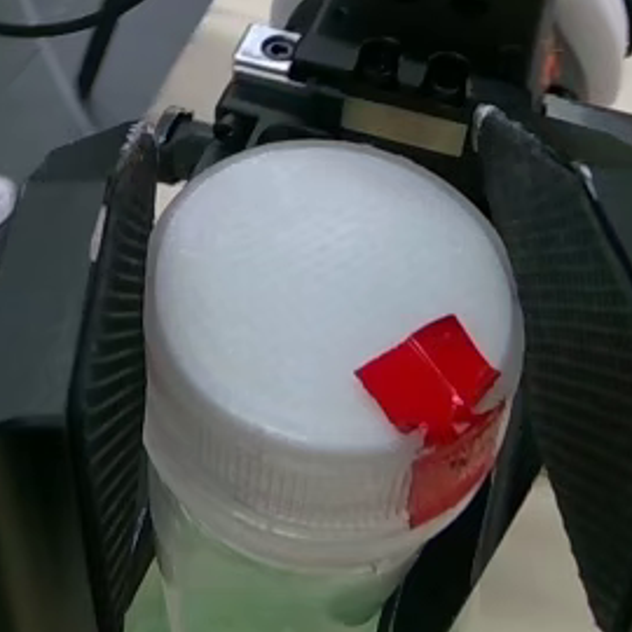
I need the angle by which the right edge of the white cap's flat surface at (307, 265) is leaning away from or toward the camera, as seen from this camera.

Away from the camera by 4 deg.

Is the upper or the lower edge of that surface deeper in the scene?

The upper edge.

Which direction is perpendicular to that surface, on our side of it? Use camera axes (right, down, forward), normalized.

(0.06, -0.54, -0.84)

